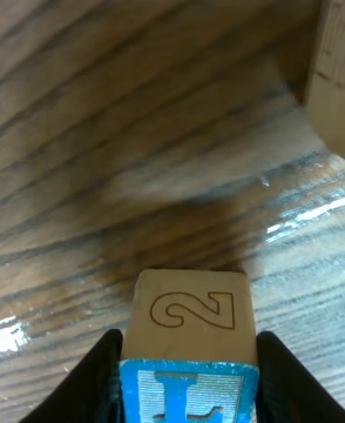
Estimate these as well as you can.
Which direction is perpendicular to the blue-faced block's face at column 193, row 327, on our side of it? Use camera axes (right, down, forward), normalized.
(0.00, -0.87, -0.50)
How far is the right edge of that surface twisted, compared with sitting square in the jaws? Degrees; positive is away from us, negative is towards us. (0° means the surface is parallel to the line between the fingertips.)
2
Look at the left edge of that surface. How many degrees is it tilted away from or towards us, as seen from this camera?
2° towards us
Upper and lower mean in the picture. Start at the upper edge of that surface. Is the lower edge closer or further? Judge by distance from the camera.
closer
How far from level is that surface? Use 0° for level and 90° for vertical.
90°
